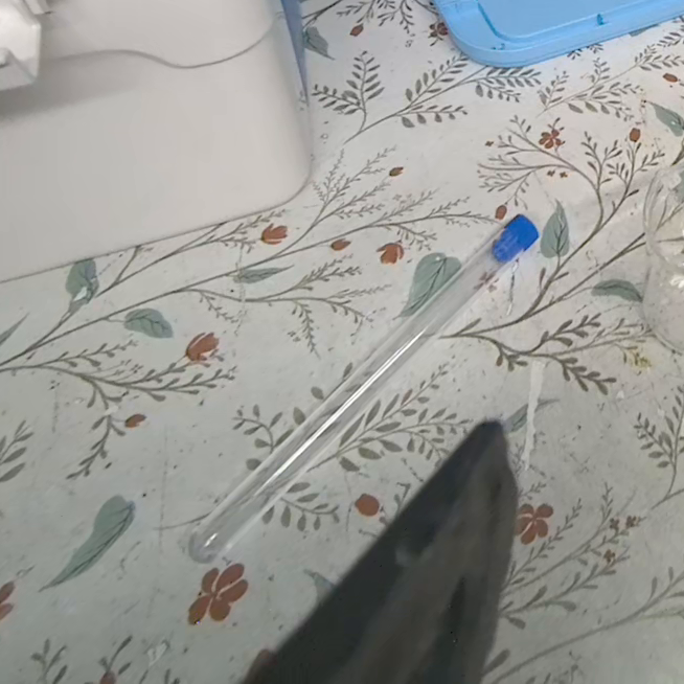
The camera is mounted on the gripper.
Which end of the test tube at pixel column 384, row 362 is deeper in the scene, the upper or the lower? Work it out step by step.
Ends: upper column 528, row 218; lower column 191, row 556
Axis, lower to upper (right, down, forward): [0.73, -0.67, 0.13]
Result: upper
